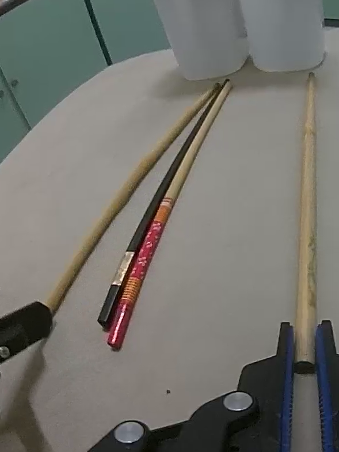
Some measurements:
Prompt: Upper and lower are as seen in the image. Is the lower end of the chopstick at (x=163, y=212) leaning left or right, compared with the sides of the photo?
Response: left

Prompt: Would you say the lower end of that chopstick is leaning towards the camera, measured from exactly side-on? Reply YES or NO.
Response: YES

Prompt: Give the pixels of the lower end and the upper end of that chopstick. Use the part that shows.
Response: (x=111, y=349) and (x=231, y=81)

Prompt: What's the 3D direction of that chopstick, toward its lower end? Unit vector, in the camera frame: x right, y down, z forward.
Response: (-0.32, 0.75, -0.58)

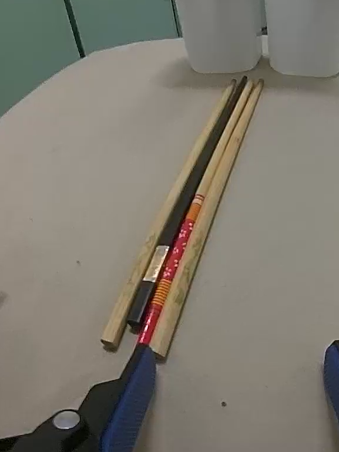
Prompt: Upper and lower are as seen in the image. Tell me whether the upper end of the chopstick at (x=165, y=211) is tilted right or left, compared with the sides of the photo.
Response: right

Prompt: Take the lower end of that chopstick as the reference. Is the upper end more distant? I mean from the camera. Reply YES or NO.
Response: YES

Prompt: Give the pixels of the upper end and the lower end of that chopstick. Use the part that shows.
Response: (x=235, y=80) and (x=105, y=347)

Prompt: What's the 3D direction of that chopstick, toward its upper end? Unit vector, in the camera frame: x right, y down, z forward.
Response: (0.33, -0.71, 0.62)

